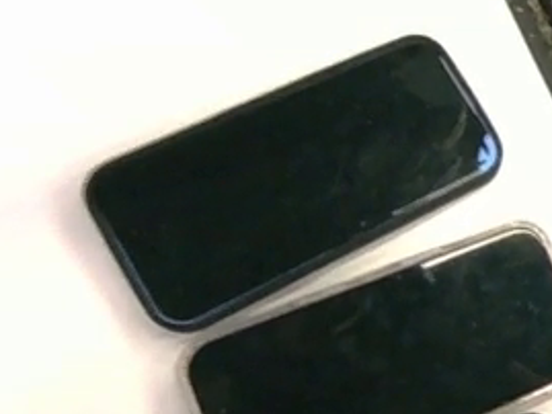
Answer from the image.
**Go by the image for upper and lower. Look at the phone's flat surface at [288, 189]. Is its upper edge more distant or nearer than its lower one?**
more distant

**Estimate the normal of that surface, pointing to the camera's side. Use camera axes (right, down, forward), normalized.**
(-0.16, -0.25, -0.96)

